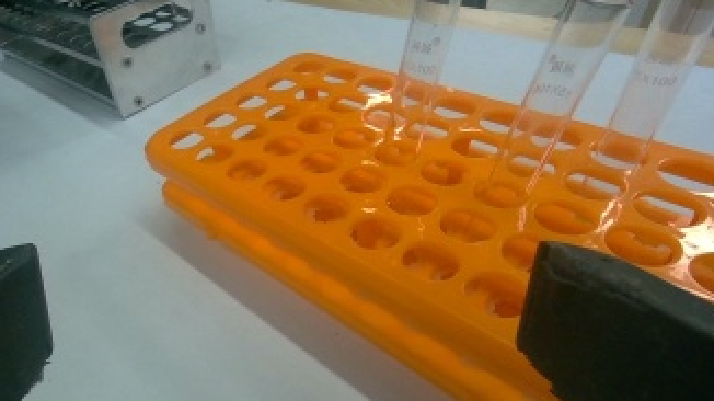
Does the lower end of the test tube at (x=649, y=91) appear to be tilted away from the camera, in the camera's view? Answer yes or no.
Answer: yes
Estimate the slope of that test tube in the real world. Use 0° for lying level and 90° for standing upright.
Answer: 75 deg
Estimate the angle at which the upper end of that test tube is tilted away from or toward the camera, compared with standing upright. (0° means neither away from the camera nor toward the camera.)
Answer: 15 deg toward
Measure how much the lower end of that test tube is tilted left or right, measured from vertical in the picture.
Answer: 24 deg left
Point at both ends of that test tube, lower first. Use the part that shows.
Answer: (x=616, y=168) and (x=690, y=1)
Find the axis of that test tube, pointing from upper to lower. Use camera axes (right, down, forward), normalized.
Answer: [0.15, 0.63, 0.77]
